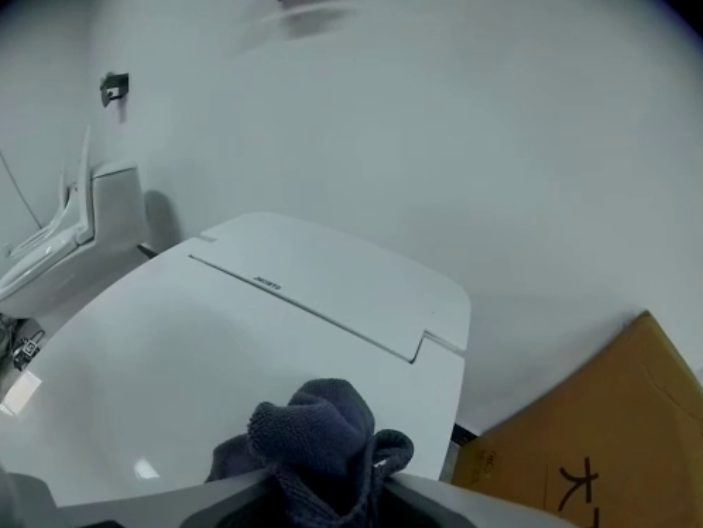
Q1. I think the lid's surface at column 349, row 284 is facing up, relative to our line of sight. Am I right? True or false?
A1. True

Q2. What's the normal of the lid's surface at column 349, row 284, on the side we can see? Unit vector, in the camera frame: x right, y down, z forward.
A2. (0.20, -0.86, -0.48)

